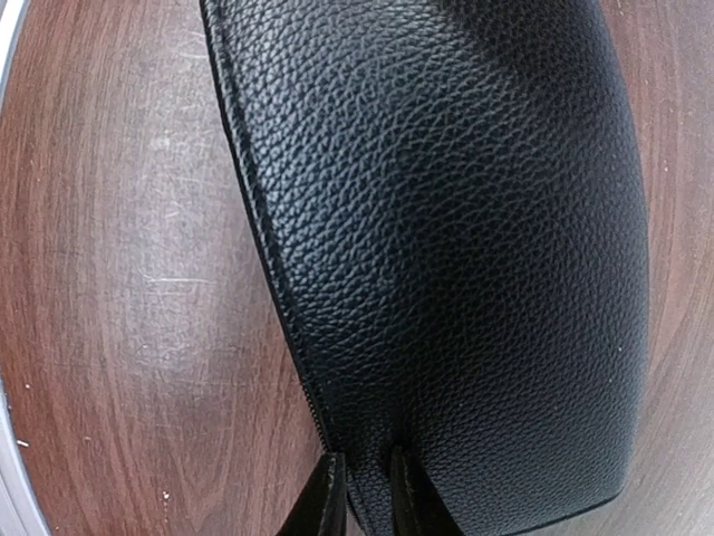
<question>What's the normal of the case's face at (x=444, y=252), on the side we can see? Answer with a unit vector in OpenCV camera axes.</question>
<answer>[0.07, 0.21, -0.98]</answer>
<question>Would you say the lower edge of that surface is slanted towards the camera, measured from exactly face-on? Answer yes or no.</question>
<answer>No.</answer>
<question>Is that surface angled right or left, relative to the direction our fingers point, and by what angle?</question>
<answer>Right by 5 degrees.</answer>
